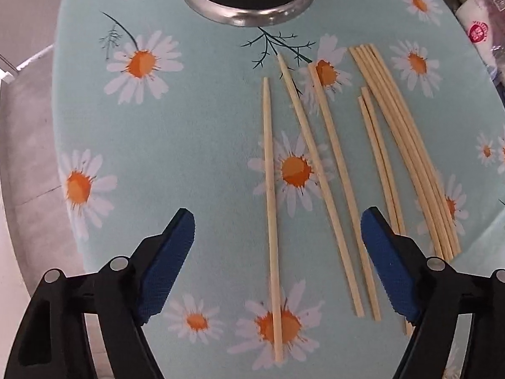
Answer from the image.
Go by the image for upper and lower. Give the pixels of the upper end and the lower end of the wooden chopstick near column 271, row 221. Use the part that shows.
column 266, row 77 and column 280, row 362
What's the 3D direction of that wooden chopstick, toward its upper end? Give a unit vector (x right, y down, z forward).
x=-0.03, y=-1.00, z=0.07
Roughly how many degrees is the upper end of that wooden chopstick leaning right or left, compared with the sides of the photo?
Left by 3°
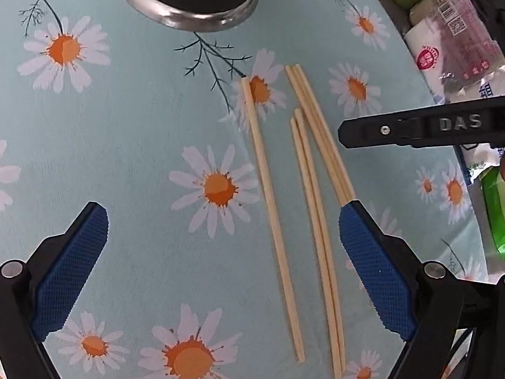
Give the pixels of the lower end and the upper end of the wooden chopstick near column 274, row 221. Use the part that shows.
column 300, row 362 and column 243, row 77
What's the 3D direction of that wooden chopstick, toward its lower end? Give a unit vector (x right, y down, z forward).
x=0.20, y=0.97, z=-0.11
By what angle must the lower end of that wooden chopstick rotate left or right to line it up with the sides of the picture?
Turn it left by 11°
